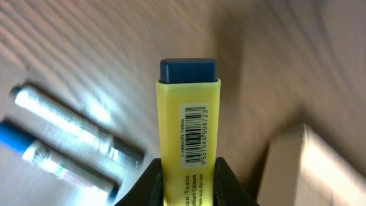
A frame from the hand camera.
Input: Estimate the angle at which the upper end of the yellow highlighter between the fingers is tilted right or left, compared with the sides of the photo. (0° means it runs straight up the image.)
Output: 1° left.
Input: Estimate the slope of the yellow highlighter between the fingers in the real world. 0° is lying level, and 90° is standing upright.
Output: 1°.
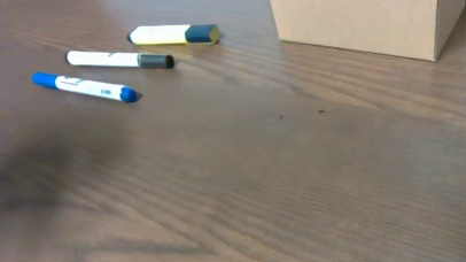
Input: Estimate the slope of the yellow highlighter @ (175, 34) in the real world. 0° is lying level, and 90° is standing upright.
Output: 2°.
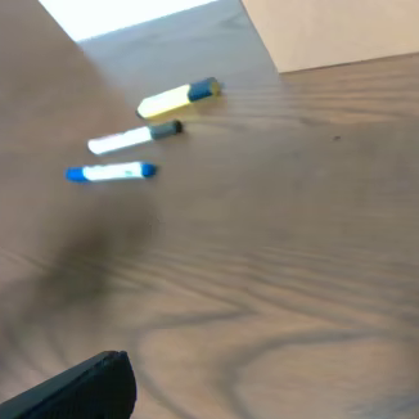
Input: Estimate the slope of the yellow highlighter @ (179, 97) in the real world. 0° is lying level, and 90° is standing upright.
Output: 2°.
